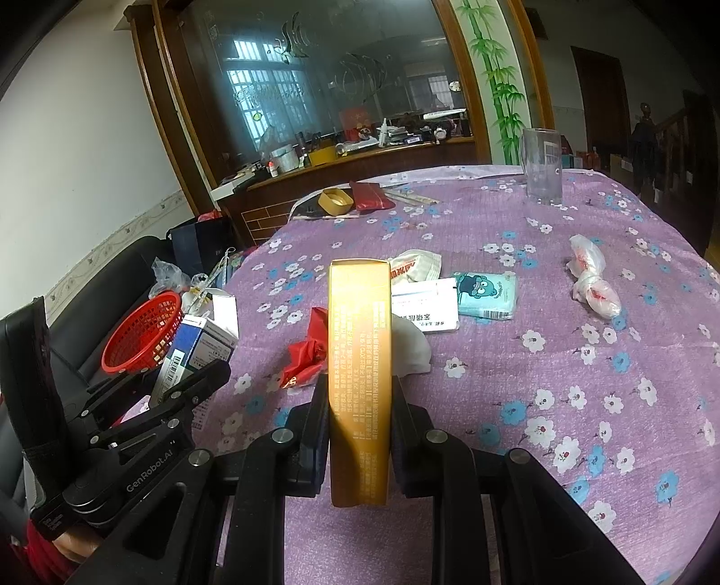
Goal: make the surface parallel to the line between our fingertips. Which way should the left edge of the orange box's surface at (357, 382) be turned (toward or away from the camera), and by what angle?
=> turn it 4° toward the camera
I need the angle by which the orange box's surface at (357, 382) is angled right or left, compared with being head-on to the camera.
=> 3° left
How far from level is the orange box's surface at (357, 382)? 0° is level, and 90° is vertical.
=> 44°
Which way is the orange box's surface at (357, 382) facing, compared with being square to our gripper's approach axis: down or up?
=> up
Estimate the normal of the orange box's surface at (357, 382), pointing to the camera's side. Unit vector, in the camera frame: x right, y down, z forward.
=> [-0.05, -0.21, -0.98]
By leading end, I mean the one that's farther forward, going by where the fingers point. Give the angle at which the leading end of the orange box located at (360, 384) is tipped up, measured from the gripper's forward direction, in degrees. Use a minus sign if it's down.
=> 67
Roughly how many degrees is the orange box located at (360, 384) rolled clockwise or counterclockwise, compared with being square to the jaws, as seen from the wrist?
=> 1° counterclockwise
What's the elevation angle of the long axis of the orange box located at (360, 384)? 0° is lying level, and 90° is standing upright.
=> 41°
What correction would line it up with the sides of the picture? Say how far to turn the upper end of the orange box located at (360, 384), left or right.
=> turn it 1° right
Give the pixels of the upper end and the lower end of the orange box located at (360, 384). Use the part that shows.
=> (358, 259) and (361, 507)
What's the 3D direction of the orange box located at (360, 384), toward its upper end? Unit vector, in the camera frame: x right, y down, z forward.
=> [-0.02, -0.98, 0.21]
